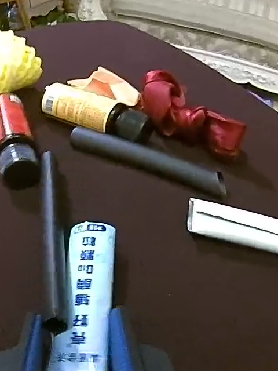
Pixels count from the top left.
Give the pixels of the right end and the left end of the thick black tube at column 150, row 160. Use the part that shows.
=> column 228, row 189 and column 70, row 134
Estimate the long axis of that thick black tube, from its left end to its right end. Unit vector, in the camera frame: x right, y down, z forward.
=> (0.90, 0.33, -0.27)
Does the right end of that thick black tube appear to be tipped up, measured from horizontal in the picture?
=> no
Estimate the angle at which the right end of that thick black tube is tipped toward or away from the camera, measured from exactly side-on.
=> toward by 16 degrees
